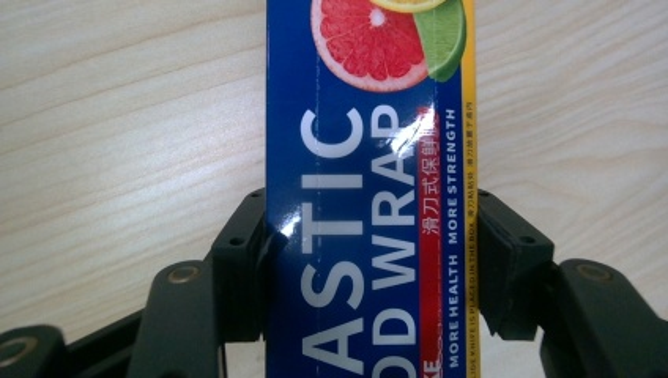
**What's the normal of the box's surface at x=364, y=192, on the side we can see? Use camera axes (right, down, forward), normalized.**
x=0.02, y=-0.07, z=-1.00

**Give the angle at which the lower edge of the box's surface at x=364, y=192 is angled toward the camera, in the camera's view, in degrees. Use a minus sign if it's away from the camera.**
3

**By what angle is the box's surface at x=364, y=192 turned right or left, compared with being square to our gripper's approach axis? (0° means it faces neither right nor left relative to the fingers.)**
right by 1°

